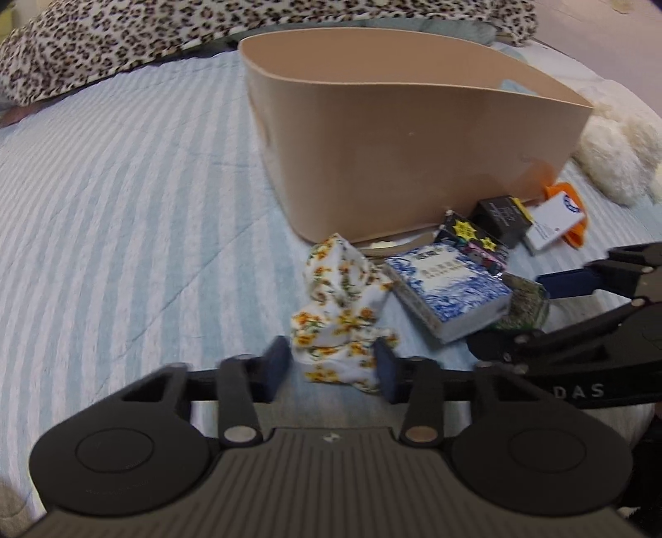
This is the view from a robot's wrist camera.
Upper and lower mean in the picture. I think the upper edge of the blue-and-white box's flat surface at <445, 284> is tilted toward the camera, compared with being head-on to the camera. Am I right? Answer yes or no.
No
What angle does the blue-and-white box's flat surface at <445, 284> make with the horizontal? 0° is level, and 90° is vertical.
22 deg
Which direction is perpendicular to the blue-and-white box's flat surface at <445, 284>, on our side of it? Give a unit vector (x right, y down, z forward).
x=-0.12, y=-0.81, z=-0.57
